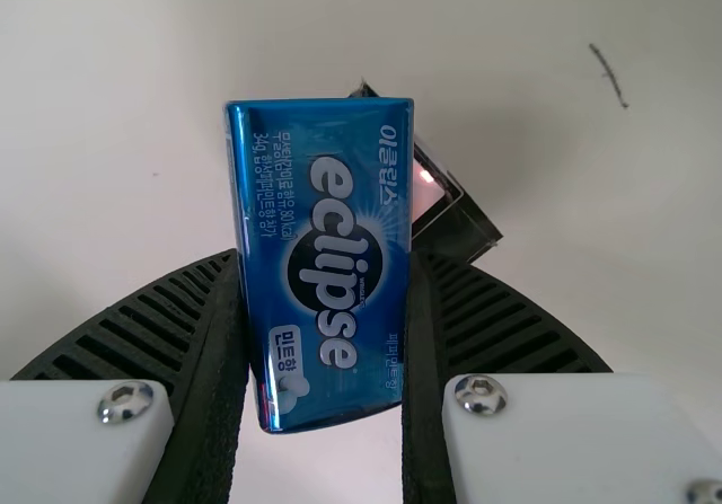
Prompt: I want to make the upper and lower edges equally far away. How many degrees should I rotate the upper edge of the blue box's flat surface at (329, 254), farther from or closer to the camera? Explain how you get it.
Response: Normal (right, down, forward): x=0.19, y=0.27, z=-0.94
Result: Turn it 16 degrees farther from the camera

